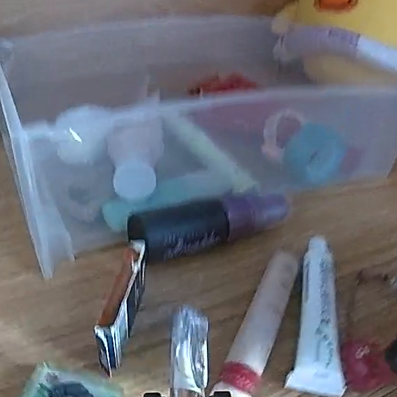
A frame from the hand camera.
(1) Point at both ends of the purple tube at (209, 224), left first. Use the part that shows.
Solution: (129, 245) and (290, 205)
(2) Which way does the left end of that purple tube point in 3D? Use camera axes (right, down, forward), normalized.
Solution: (-0.83, 0.18, -0.53)
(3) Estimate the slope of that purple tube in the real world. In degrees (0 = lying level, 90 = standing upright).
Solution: 6 degrees.
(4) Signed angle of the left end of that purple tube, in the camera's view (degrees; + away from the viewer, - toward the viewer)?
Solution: -34
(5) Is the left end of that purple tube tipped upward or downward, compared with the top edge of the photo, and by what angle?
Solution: Down by 14 degrees.
